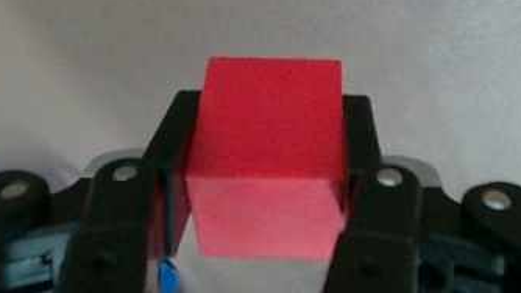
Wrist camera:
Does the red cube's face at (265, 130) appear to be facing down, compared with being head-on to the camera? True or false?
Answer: False.
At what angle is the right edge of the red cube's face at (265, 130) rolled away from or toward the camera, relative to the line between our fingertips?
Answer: 2 degrees away.
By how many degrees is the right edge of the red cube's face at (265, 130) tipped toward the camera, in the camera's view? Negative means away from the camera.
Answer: 2
